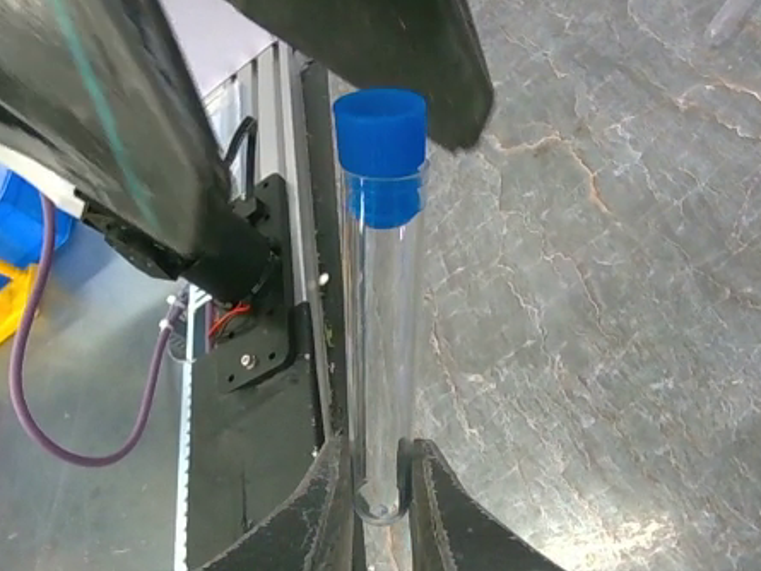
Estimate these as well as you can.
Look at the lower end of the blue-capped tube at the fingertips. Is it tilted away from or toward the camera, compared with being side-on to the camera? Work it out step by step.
Ends: lower (379, 524); upper (390, 89)
Axis, upper to lower (right, down, forward): x=-0.02, y=0.83, z=0.56
Result: Away from the camera
